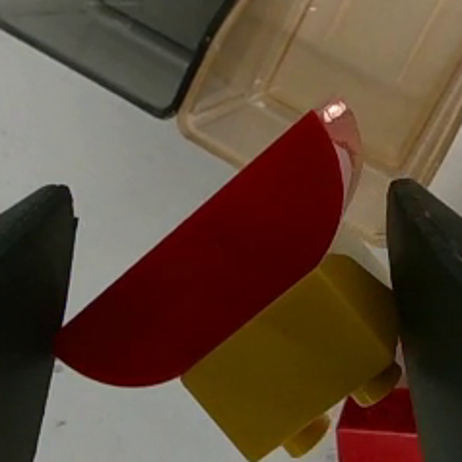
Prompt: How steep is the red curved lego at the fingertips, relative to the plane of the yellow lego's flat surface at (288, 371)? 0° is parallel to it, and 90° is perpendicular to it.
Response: 0°

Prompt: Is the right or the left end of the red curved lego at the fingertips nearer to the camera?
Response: the right end

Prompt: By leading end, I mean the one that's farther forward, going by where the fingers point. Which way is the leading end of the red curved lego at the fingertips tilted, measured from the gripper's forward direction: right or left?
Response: right

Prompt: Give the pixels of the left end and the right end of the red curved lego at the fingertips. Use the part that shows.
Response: (85, 390) and (364, 129)

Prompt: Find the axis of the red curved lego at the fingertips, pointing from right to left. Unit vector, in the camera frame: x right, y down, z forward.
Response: x=-0.69, y=0.64, z=0.33

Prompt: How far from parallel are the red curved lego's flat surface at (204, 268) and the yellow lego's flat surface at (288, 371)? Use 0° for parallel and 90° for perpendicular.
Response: 3°

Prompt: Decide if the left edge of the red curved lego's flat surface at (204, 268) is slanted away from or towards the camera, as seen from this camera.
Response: away from the camera

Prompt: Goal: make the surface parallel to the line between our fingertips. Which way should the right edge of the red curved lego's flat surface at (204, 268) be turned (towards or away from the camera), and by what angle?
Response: turn it 9° away from the camera

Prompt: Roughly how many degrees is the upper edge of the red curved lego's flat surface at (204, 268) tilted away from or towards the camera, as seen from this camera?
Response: 19° towards the camera

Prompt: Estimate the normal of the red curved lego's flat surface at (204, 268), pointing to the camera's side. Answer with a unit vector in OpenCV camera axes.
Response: x=-0.20, y=0.27, z=-0.94

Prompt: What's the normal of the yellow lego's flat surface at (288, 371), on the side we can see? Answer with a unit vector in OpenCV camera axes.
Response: x=-0.16, y=0.30, z=-0.94

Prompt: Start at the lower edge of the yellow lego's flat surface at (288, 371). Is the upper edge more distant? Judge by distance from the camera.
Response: no

